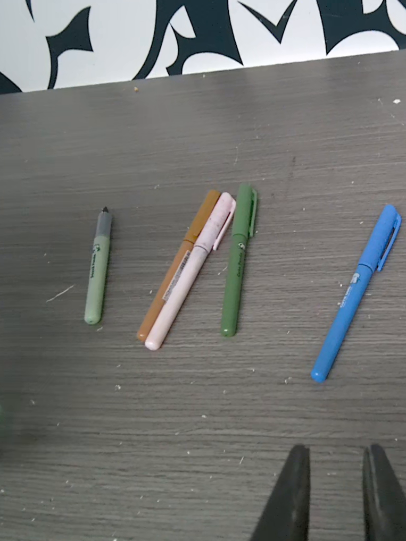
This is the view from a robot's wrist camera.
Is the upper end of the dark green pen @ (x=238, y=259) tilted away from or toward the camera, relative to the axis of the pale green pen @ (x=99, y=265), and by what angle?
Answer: Toward by 5 degrees.
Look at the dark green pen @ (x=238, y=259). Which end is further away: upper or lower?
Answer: Upper.
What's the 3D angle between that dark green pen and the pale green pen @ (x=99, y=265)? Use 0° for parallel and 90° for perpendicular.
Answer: 15 degrees.
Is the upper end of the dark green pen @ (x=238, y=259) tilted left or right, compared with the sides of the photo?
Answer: Right.
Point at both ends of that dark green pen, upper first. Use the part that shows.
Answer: (x=249, y=183) and (x=226, y=336)
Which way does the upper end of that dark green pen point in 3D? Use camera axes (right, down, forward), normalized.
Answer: [0.17, -0.82, 0.55]
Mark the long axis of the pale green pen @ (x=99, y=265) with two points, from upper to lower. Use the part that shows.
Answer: (x=106, y=207) and (x=92, y=324)
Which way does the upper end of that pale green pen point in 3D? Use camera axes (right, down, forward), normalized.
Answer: [-0.08, -0.77, 0.64]
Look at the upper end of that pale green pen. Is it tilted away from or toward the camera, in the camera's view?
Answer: Away.
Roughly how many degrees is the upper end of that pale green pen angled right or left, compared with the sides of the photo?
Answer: Right by 7 degrees.
